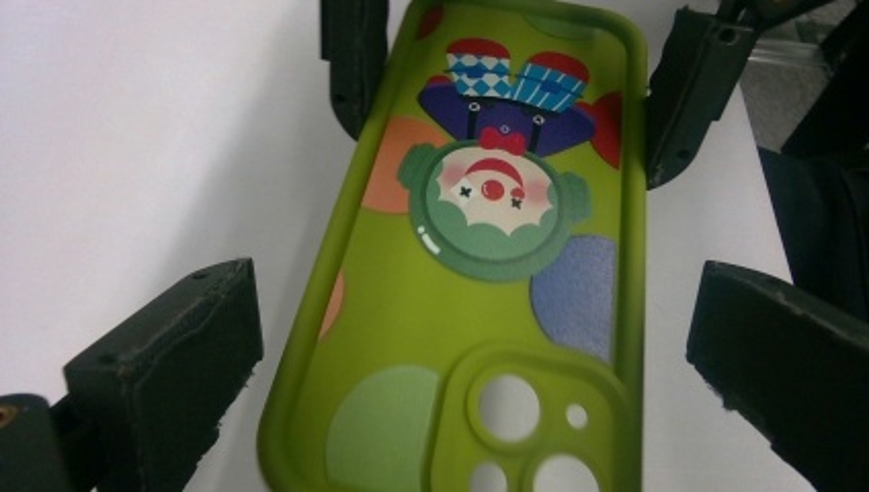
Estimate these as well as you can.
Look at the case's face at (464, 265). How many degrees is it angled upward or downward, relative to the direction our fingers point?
43° up.
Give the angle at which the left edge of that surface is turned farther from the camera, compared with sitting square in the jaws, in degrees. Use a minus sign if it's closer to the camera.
-2
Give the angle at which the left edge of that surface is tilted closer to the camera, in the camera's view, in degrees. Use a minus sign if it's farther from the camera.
6
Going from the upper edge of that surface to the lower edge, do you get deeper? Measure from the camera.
Nope.
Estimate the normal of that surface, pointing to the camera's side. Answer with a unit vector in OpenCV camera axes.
x=0.03, y=-0.41, z=-0.91
